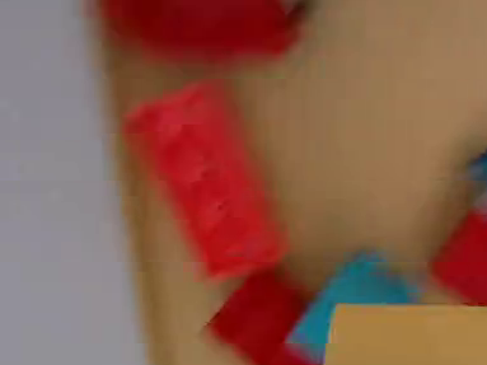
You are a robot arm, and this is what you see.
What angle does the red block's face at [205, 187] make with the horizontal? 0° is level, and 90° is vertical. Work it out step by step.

Normal (right, down, forward): x=-0.36, y=0.13, z=-0.92
Up: x=-0.43, y=0.21, z=-0.88
Result: 7°

